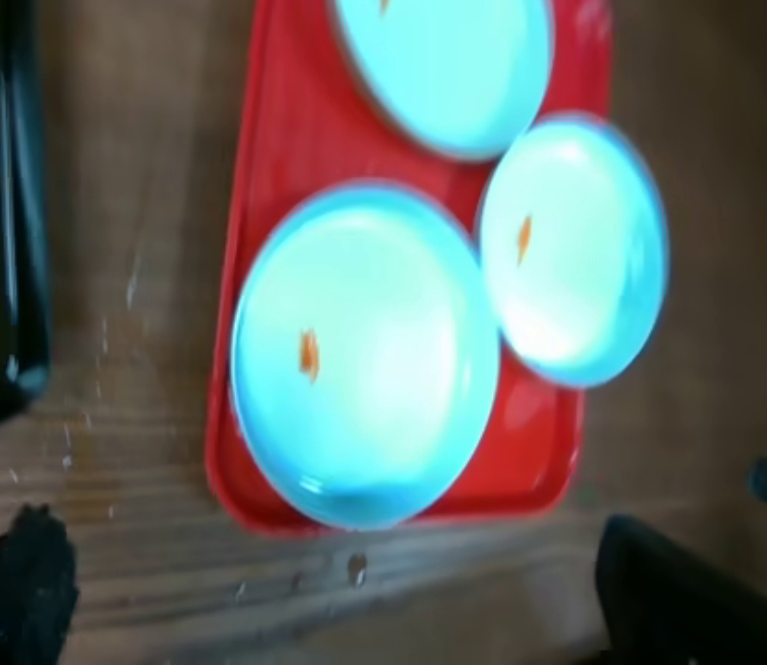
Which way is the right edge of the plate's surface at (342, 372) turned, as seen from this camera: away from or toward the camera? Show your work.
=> Normal (right, down, forward): (0.63, 0.02, -0.78)
Result: Away.
